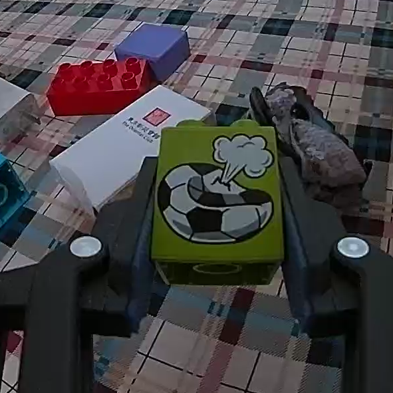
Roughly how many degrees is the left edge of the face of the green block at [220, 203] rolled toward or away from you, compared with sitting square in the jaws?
Away from me by 1 degree.
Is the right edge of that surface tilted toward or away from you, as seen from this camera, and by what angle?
0 degrees.
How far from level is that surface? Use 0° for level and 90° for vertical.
12 degrees.
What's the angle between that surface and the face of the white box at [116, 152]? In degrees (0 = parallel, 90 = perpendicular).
12 degrees.
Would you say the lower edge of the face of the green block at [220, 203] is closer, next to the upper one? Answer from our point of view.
Yes.
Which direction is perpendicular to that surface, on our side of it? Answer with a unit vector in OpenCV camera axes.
[-0.04, -0.42, -0.91]
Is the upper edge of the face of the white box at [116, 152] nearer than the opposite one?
No.
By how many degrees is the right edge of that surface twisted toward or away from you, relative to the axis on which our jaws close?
Toward me by 4 degrees.
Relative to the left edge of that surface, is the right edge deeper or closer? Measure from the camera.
Closer.
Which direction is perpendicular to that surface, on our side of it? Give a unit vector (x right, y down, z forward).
[-0.10, -0.60, -0.80]
